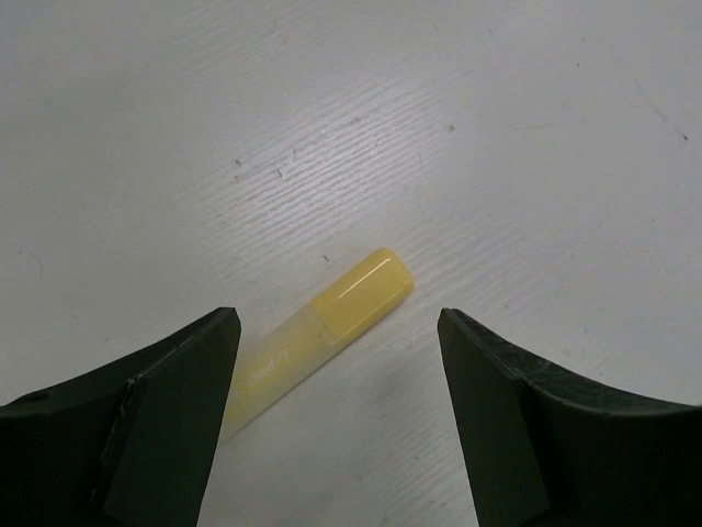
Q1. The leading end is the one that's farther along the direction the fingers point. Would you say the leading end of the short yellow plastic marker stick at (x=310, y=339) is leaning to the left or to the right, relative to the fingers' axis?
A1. to the right

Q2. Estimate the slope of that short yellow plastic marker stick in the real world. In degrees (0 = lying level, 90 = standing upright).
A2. 4°

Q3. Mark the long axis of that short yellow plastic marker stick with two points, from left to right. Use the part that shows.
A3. (x=210, y=426) and (x=401, y=260)

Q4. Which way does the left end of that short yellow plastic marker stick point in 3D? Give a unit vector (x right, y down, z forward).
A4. x=-0.76, y=0.65, z=-0.07

